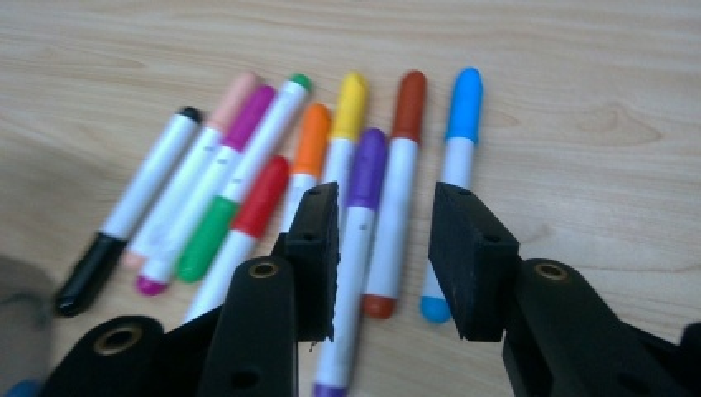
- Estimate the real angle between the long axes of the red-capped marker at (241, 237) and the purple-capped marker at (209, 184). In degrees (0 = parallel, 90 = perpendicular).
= 2°
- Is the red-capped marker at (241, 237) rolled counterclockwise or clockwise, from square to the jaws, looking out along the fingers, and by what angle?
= clockwise by 29°
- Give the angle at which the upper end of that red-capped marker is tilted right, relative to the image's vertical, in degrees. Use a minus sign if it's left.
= 29
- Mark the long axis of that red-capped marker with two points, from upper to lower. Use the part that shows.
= (285, 158) and (193, 325)
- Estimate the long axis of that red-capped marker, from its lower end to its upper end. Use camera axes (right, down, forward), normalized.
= [0.41, -0.87, 0.27]
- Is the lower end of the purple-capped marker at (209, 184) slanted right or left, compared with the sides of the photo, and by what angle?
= left by 32°
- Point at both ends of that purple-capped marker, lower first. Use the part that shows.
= (142, 293) and (270, 86)
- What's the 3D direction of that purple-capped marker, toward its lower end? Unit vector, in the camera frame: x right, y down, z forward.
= [-0.44, 0.87, -0.25]
